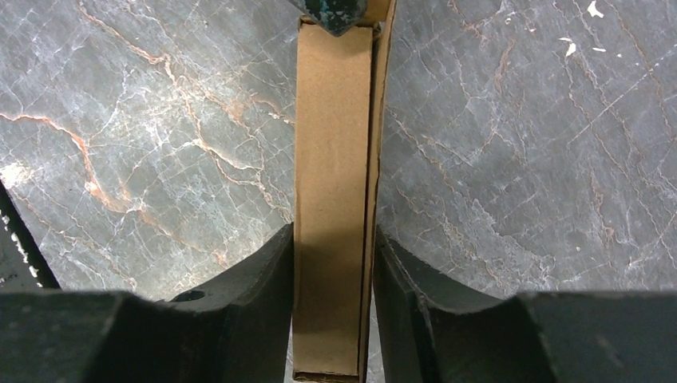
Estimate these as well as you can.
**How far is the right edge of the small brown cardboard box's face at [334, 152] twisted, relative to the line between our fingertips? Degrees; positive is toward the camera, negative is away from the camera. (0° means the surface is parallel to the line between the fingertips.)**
7

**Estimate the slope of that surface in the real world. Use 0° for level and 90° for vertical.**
12 degrees

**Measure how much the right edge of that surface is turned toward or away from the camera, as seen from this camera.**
8 degrees toward the camera

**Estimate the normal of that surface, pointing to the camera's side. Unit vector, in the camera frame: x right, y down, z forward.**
(-0.13, 0.18, -0.98)

